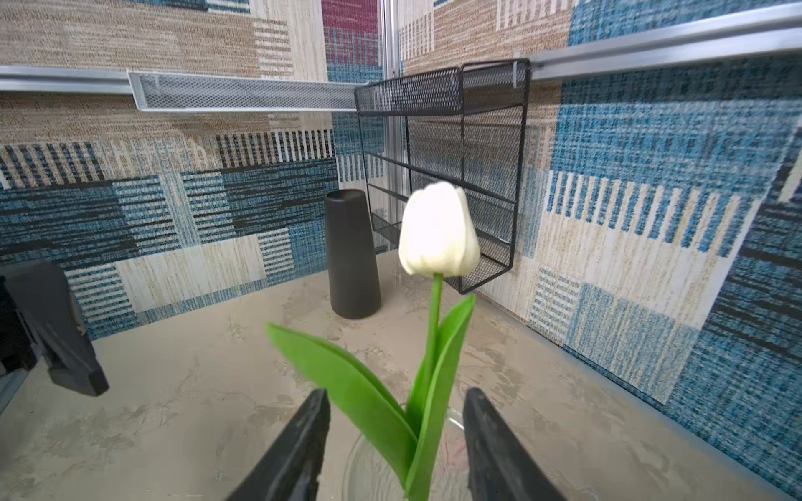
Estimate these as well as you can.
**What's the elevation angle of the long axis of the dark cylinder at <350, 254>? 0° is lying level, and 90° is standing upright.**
87 degrees.

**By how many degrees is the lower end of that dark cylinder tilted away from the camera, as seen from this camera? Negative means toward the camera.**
22

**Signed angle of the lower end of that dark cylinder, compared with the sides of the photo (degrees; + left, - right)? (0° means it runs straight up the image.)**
-5

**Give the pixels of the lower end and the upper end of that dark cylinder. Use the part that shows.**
<355, 319> and <345, 189>

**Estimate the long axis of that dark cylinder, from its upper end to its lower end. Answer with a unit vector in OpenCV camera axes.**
(0.02, 0.93, 0.36)

